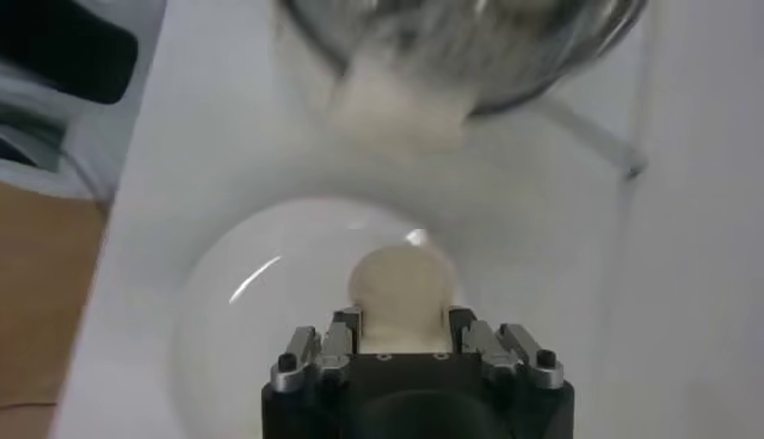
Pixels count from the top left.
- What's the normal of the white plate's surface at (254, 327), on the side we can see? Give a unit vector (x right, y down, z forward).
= x=0.22, y=-0.01, z=-0.97
